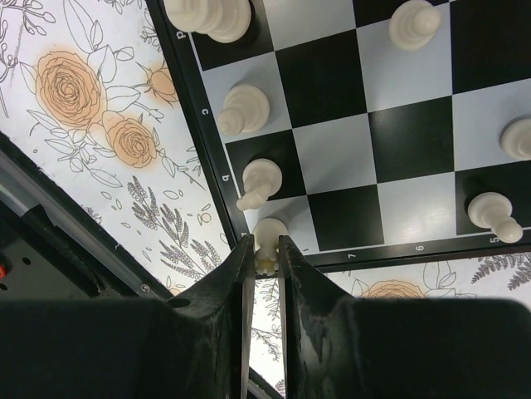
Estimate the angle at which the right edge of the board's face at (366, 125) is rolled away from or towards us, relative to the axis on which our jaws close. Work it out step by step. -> Normal (right, down, forward): [-0.19, 0.42, -0.89]
Line between the fingertips: [1.00, -0.01, -0.01]
Result: 10° towards us.
